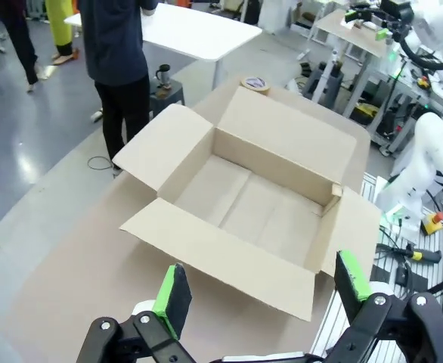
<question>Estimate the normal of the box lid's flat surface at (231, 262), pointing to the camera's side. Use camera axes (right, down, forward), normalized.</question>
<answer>x=0.33, y=-0.86, z=-0.39</answer>
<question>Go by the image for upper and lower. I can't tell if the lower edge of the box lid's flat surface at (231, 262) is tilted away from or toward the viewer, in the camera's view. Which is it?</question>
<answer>toward</answer>
